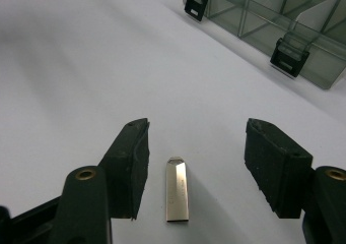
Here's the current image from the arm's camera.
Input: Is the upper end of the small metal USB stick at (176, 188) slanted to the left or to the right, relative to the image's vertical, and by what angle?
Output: left by 1 degree
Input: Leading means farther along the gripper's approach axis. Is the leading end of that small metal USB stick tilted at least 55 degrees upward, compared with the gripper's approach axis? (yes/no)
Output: no
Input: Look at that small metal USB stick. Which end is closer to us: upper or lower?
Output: lower
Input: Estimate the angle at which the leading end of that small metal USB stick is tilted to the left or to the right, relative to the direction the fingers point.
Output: left by 2 degrees
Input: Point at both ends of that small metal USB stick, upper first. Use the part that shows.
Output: (176, 157) and (177, 220)
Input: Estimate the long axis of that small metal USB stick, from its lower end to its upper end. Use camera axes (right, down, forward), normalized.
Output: x=-0.01, y=-0.81, z=0.59
